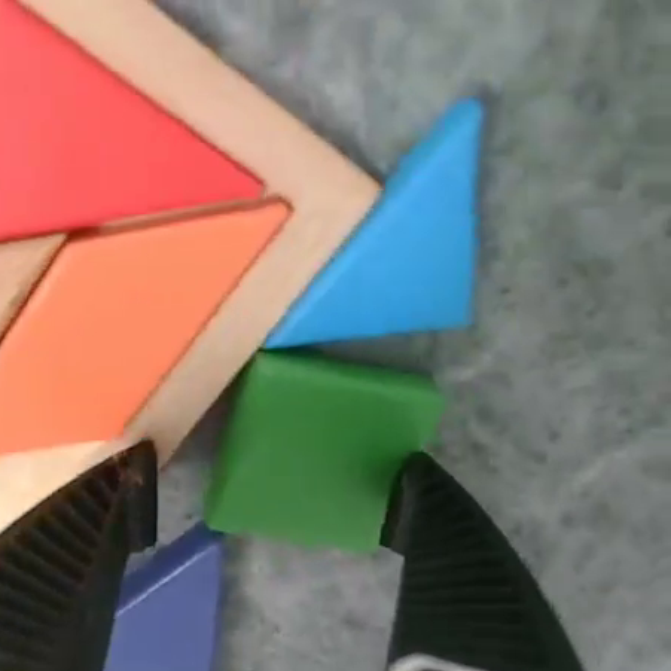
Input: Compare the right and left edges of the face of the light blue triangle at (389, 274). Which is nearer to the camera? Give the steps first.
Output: Normal (right, down, forward): (0.22, 0.42, -0.88)
Result: The left edge
